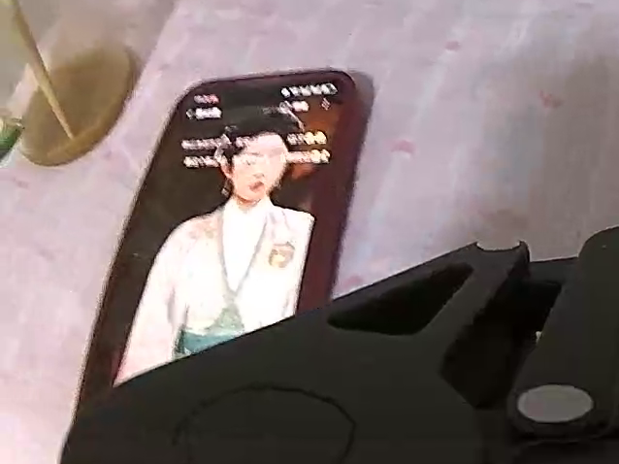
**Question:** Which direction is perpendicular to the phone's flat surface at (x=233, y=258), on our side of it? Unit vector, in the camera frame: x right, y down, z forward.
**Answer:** x=-0.40, y=-0.56, z=-0.72

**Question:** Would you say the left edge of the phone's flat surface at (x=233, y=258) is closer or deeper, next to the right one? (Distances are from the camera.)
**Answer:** Deeper

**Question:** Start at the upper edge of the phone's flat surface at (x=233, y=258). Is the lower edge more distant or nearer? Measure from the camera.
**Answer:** Nearer

